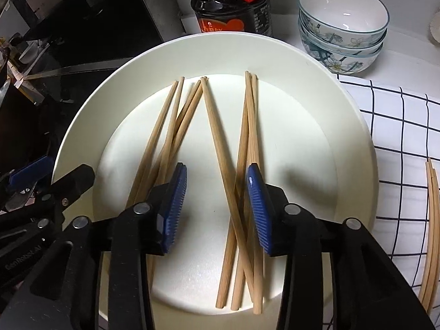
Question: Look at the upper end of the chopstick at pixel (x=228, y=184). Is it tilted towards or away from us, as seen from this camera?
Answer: Away.

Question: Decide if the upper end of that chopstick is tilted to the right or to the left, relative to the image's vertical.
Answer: Left.

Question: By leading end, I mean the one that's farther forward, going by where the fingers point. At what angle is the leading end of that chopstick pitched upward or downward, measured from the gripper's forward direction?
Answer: 40° up.

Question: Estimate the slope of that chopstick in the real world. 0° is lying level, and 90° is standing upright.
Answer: 1°.

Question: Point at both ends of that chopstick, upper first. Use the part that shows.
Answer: (x=204, y=78) and (x=252, y=288)

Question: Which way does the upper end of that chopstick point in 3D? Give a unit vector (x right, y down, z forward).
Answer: (-0.20, -0.90, 0.39)

